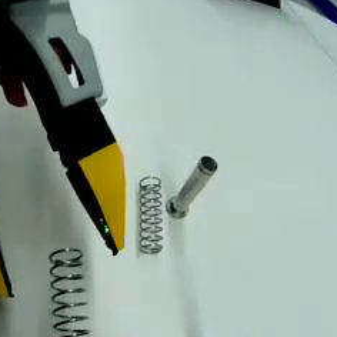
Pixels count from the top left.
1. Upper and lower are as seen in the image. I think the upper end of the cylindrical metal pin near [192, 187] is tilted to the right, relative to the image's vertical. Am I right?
yes
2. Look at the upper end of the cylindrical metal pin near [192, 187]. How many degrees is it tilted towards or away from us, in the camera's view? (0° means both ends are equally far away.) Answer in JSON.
{"direction": "towards", "degrees": 54}
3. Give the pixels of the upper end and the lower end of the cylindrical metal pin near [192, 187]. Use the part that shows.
[213, 158] and [171, 215]
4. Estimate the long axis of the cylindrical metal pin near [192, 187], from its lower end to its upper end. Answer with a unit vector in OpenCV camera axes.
[0.30, -0.54, -0.79]
